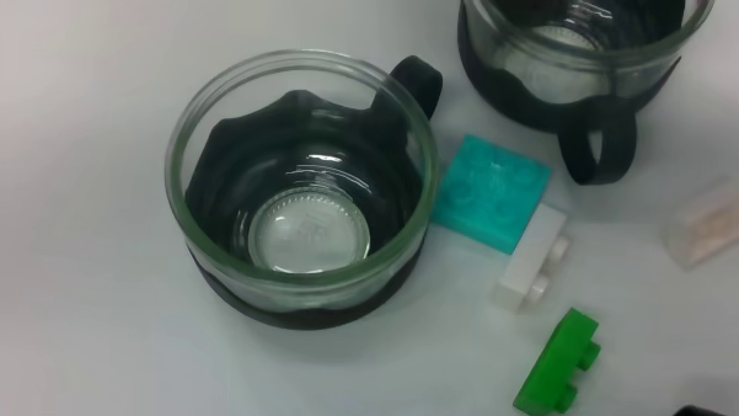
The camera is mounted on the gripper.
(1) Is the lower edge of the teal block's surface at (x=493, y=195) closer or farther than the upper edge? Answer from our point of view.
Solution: Closer.
